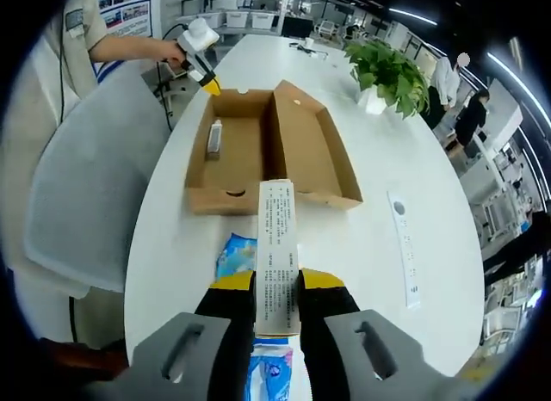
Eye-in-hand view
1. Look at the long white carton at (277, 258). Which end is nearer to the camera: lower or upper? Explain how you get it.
Ends: upper (276, 180); lower (278, 335)
Axis, lower to upper (right, down, forward): (-0.01, -0.82, 0.57)
Result: the lower end
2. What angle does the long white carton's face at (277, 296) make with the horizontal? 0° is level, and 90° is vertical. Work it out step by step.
Normal (right, down, forward): (-0.04, -0.62, -0.78)
Up: (0.14, -0.46, -0.87)
Result: 15 deg
